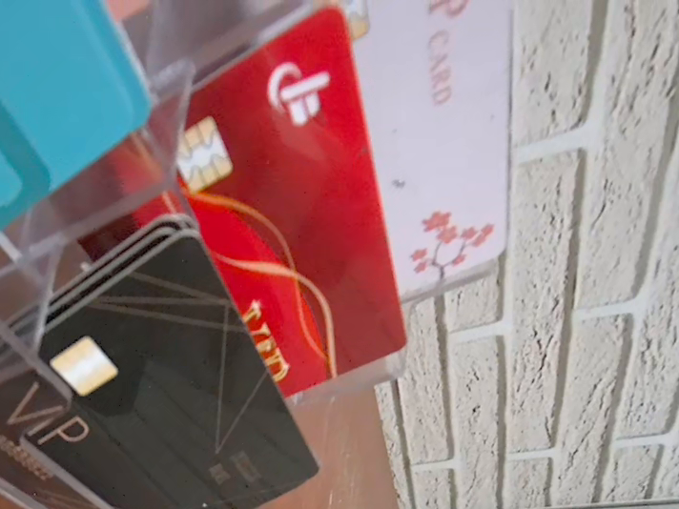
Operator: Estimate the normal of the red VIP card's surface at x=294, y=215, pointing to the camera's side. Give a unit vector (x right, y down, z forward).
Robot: [0.26, 0.69, -0.68]
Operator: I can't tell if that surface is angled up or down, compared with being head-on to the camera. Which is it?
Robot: down
